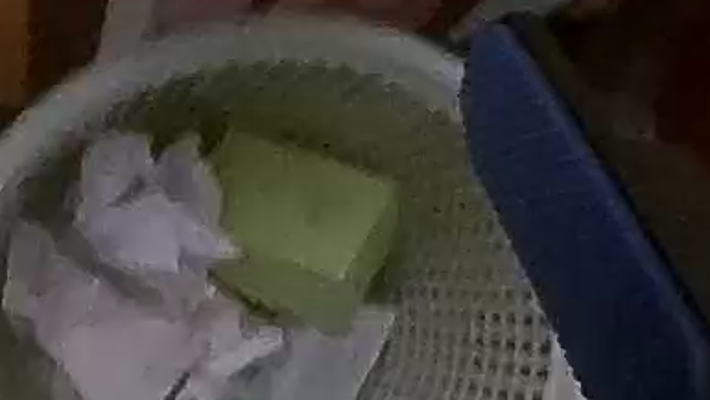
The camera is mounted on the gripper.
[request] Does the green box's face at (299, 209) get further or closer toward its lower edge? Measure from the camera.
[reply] closer
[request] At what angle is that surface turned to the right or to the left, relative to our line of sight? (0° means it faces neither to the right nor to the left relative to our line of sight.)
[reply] 2° left
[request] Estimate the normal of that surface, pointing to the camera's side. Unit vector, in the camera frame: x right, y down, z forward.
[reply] (0.00, -0.50, -0.86)
